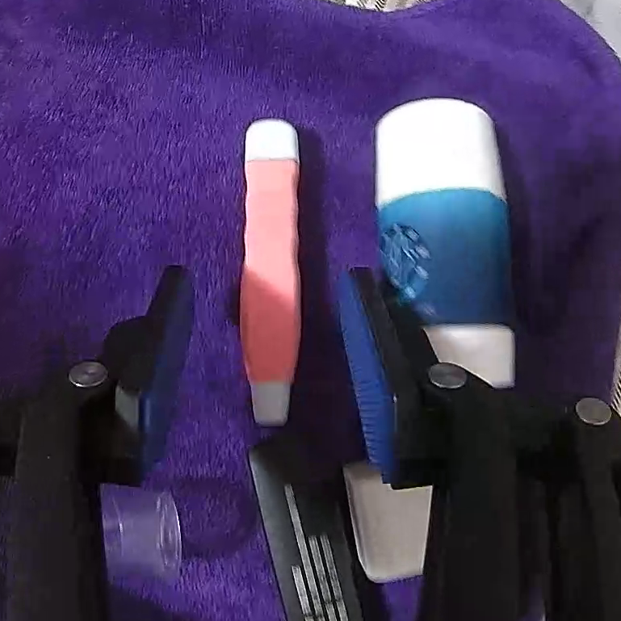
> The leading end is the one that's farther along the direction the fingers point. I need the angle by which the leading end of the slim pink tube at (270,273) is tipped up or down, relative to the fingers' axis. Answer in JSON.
{"direction": "up", "degrees": 50}
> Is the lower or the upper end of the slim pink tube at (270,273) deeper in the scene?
Upper
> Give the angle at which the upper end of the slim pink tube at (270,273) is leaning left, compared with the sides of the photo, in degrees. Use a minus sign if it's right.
0
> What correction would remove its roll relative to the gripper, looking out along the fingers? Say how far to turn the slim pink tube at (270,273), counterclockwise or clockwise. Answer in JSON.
{"turn": "none", "degrees": 0}
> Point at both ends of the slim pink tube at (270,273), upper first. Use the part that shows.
(269,119) and (271,425)
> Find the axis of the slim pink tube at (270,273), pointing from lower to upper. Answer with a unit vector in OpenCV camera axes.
x=-0.03, y=-0.99, z=0.12
